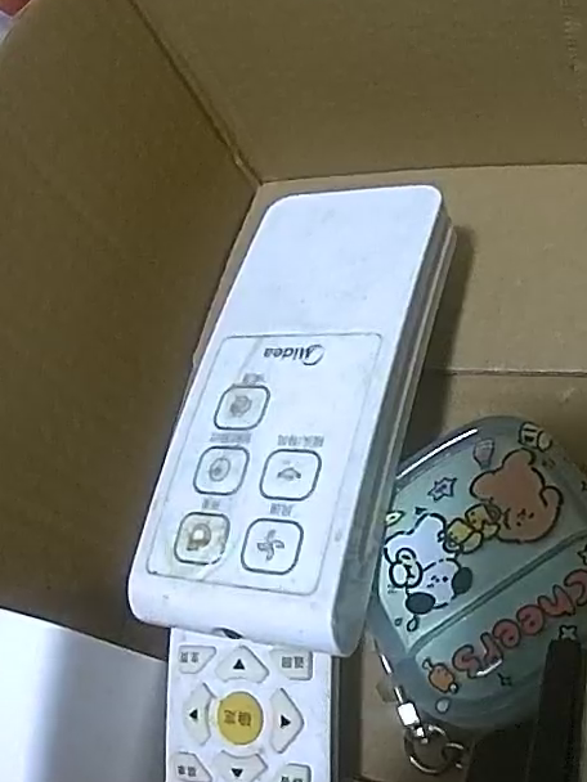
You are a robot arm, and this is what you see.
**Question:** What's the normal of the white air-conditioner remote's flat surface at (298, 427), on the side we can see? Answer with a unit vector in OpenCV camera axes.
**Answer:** [-0.40, -0.50, -0.77]

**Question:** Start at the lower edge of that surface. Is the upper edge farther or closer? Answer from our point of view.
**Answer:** farther

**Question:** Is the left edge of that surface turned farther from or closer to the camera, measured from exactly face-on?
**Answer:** farther from the camera

